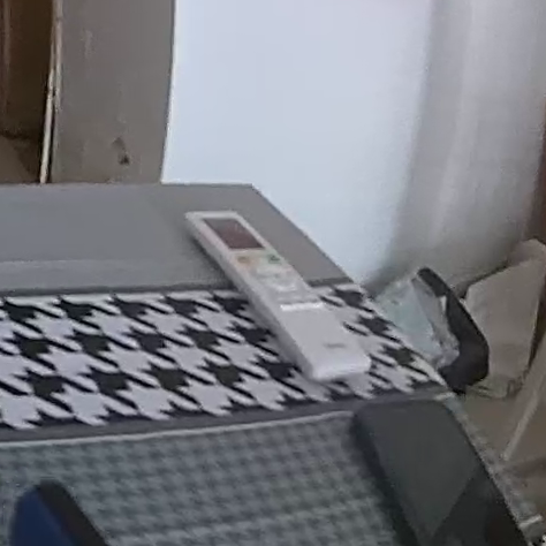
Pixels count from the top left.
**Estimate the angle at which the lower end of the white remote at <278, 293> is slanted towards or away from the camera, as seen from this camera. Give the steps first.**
Ends: lower <355, 388>; upper <195, 203>
Axis, upper to lower (right, down, forward): (0.51, 0.50, -0.71)
Result: Towards by 45 degrees.

